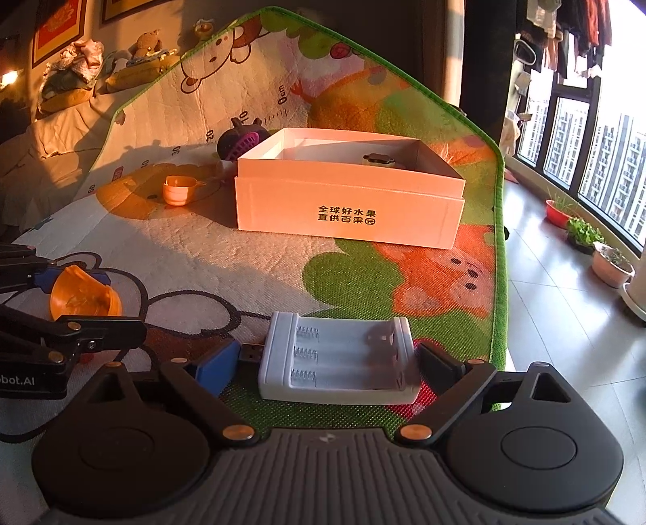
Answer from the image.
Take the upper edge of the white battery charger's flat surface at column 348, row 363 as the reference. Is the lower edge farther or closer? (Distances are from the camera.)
Closer.

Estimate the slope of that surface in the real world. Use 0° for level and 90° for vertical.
5 degrees.

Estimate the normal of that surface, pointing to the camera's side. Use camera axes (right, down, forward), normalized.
[0.02, -0.77, -0.63]

